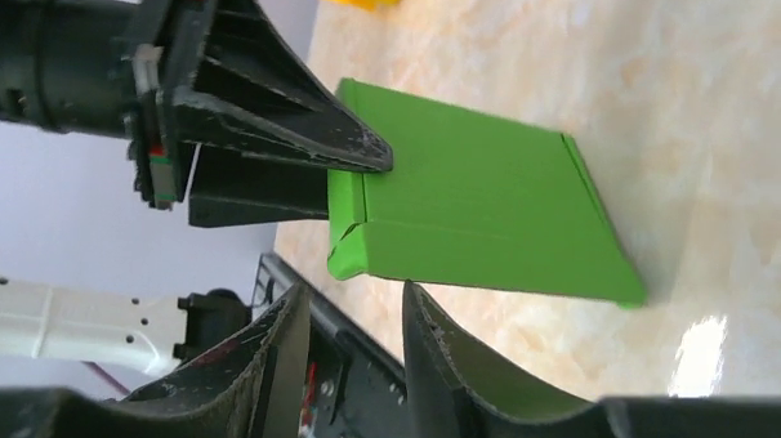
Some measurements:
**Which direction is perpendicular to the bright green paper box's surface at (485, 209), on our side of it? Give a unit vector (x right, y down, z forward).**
(0.38, -0.57, -0.73)

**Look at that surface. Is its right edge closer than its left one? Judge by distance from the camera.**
no

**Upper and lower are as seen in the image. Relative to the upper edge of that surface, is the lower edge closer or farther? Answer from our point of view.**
closer

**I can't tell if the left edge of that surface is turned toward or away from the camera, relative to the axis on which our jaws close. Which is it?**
toward

